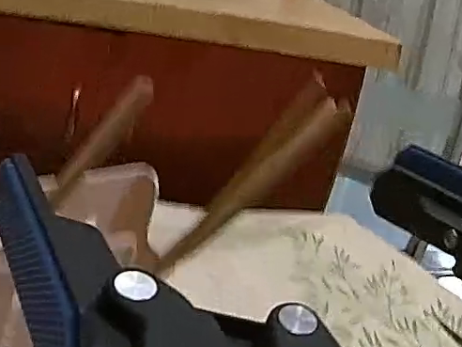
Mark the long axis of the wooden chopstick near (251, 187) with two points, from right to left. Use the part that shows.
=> (340, 97) and (154, 269)
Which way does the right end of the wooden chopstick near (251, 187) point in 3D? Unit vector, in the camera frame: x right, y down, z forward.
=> x=0.74, y=-0.64, z=-0.20
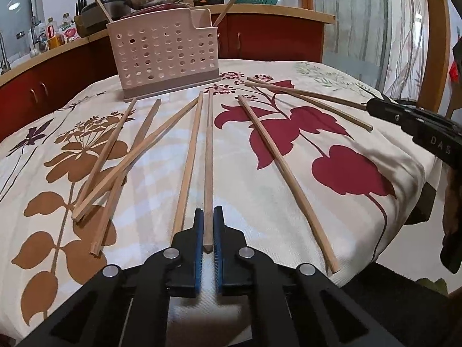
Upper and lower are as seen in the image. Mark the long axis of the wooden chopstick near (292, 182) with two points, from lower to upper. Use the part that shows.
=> (335, 272) and (238, 96)
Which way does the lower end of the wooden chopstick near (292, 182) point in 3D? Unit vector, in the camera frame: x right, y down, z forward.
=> x=0.22, y=0.70, z=-0.68
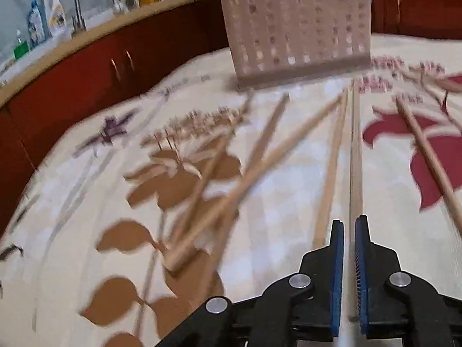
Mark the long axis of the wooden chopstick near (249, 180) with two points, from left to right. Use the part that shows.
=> (164, 266) and (342, 98)
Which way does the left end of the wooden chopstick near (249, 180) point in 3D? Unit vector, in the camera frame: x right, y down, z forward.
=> x=-0.68, y=0.58, z=-0.44
